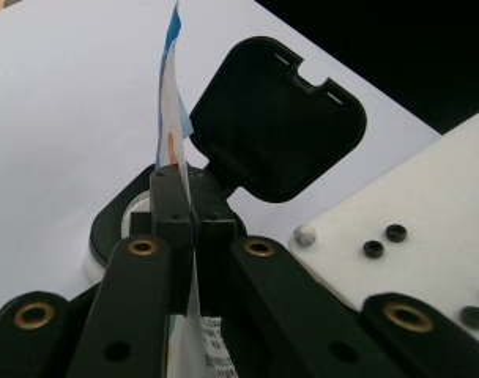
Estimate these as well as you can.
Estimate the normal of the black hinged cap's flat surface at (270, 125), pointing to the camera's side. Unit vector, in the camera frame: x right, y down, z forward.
[-0.37, 0.47, -0.80]

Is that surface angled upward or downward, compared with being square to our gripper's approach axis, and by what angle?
down by 17 degrees

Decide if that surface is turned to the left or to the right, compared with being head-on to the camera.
left

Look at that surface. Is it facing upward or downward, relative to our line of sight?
down

